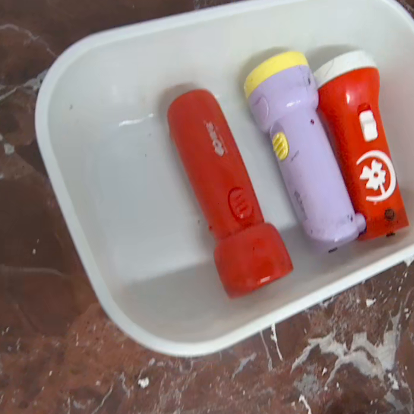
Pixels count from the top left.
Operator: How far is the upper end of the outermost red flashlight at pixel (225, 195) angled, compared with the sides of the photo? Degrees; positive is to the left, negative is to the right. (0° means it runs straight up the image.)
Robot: 22
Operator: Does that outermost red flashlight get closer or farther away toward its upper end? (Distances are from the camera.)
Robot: Farther away.
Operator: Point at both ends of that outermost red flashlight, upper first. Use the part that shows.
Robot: (184, 93) and (261, 286)
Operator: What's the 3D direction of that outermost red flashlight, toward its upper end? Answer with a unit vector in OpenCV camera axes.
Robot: x=-0.37, y=-0.89, z=0.28
